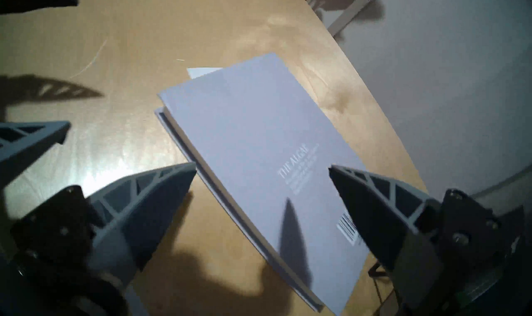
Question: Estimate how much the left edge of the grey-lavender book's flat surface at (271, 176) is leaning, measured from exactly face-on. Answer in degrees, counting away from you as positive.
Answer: -33

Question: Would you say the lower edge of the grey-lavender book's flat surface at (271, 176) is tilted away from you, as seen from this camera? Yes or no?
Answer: No.

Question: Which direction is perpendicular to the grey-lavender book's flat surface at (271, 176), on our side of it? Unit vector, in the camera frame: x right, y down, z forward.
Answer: (0.51, -0.30, -0.81)

